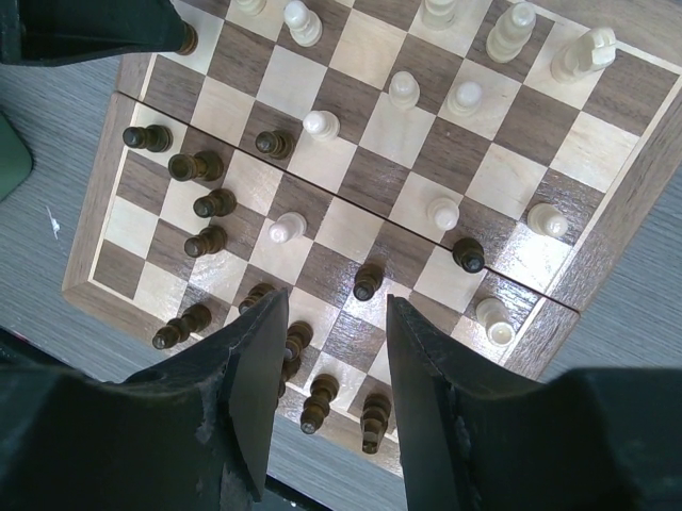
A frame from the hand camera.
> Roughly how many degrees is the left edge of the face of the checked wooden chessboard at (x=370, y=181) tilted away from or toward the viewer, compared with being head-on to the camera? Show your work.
Normal (right, down, forward): [-0.18, 0.22, -0.96]
Result: 6 degrees away from the viewer
